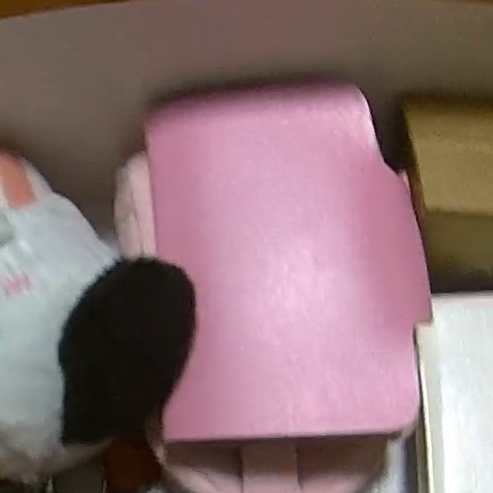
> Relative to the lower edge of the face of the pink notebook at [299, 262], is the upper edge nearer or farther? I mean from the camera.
farther
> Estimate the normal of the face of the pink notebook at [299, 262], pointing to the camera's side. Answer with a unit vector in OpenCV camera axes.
(-0.02, -0.42, -0.91)
